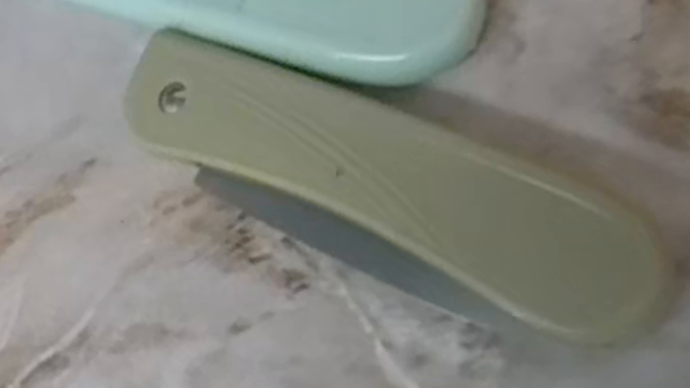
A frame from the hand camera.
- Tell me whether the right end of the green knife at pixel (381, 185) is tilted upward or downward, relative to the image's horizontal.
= down
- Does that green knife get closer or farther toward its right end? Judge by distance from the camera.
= closer
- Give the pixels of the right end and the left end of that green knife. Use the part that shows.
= (658, 316) and (134, 68)
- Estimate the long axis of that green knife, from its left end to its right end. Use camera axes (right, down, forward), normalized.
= (0.84, 0.42, -0.34)
